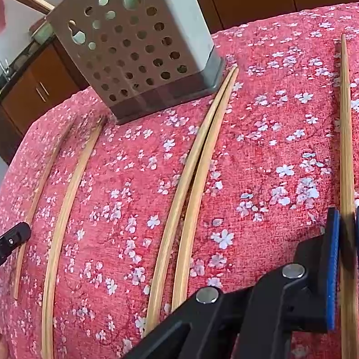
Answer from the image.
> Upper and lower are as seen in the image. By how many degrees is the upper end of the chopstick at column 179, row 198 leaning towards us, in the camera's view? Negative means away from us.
-30
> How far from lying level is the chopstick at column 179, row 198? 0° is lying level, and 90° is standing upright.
0°
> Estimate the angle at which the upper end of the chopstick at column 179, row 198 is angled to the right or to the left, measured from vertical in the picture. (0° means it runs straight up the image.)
To the right by 17°
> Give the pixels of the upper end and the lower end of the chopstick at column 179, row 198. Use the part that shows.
column 234, row 65 and column 150, row 337
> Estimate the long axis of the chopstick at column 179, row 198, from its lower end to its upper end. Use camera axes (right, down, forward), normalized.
[0.33, -0.83, 0.45]
